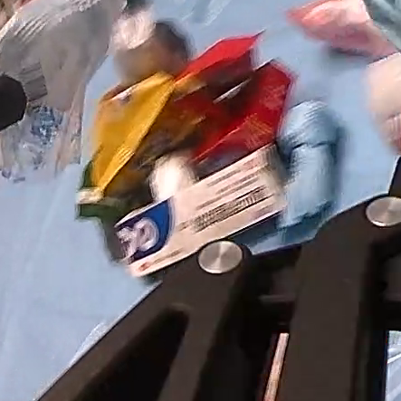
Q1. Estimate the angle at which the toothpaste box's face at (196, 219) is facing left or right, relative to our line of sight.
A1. 36° left

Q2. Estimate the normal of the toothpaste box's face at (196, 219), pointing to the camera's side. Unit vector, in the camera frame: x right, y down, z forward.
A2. (-0.58, -0.09, -0.81)

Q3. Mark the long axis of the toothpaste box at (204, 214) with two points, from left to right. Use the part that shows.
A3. (119, 256) and (289, 170)

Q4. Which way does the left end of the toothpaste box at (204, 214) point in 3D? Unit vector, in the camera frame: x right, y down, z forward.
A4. (-0.76, 0.41, 0.50)

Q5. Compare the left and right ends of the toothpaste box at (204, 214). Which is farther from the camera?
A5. Left

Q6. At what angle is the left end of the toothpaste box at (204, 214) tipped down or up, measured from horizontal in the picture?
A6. 27° down

